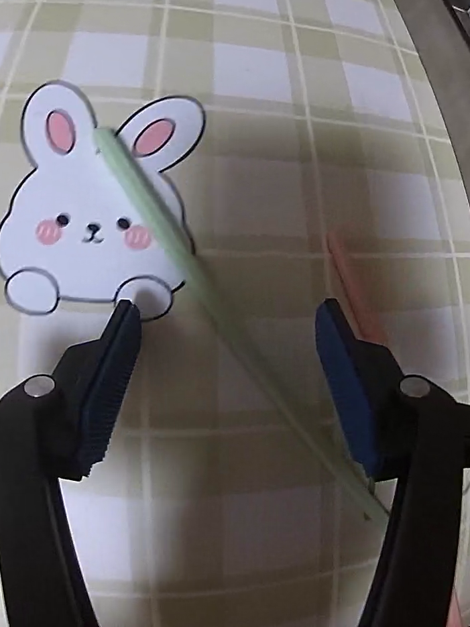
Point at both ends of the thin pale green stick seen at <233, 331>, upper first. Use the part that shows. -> <99, 127> and <379, 522>
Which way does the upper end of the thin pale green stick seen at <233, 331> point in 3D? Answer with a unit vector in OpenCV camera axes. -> (-0.57, -0.82, -0.02)
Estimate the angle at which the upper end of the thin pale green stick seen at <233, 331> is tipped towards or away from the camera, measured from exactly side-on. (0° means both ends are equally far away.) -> Towards by 4 degrees
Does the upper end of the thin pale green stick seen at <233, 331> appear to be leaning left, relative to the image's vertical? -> Yep
